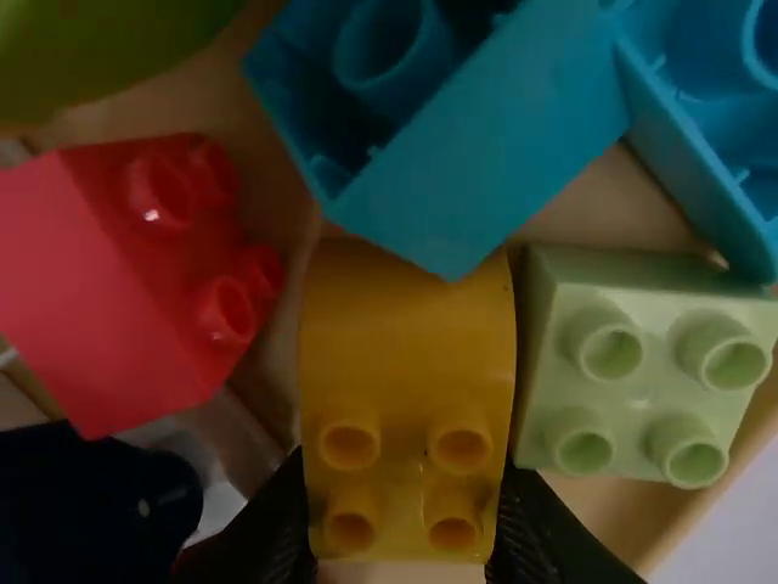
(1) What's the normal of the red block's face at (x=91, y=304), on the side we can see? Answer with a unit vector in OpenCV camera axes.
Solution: (-0.06, 0.34, -0.94)
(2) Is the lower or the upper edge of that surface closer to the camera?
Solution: upper
